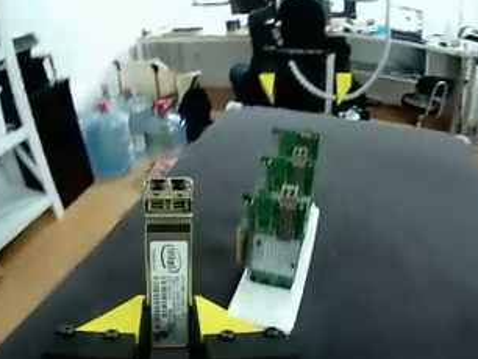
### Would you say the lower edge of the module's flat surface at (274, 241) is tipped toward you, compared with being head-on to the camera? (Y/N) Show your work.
Normal (right, down, forward): x=-0.25, y=0.48, z=-0.84
Result: N

